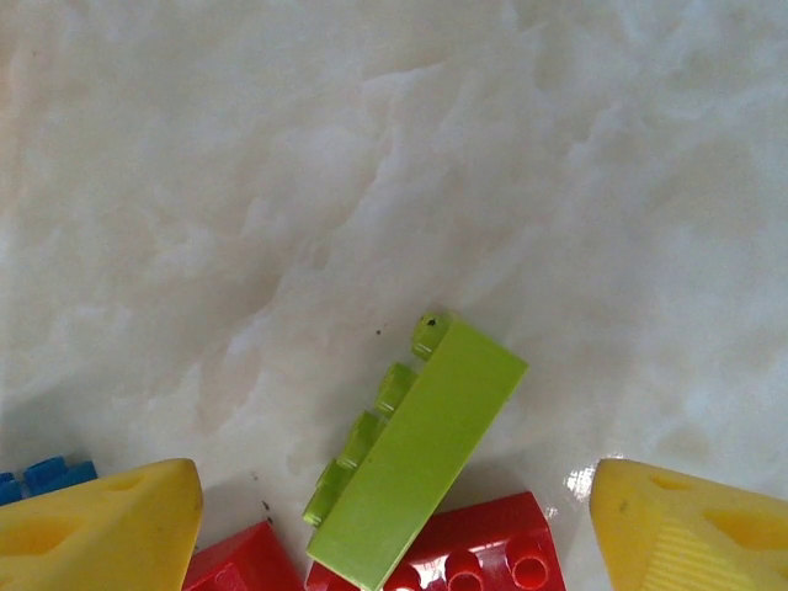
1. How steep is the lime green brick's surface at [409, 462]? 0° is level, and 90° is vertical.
1°
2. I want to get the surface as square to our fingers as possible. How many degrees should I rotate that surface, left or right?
turn it right by 3°
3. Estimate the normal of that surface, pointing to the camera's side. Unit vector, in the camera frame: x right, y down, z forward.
(-0.05, 0.05, -1.00)
